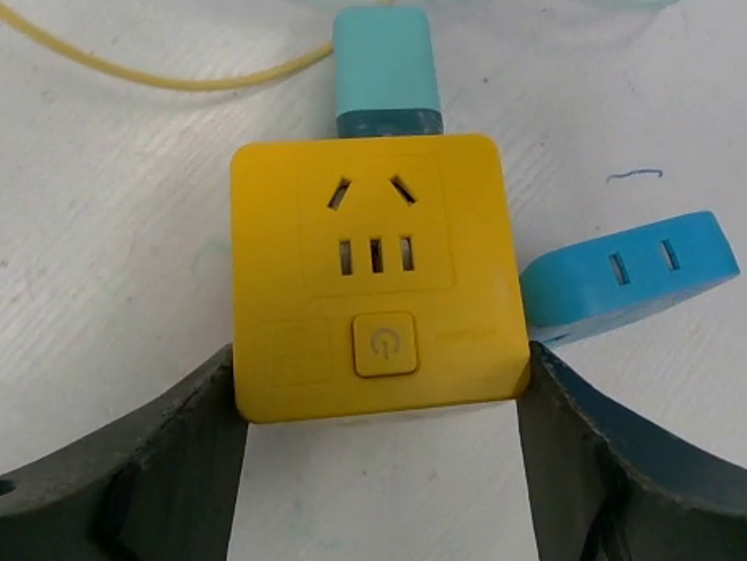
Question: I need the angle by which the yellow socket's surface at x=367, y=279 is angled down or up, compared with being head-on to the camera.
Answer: up by 16°

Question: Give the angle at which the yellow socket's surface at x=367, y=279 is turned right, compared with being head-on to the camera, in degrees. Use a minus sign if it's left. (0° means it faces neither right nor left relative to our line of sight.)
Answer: 2

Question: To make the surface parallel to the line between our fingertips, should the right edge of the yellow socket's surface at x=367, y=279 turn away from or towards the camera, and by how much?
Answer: turn it towards the camera by 6°

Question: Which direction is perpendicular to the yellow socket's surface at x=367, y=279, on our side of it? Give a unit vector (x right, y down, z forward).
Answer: (0.04, -0.28, -0.96)

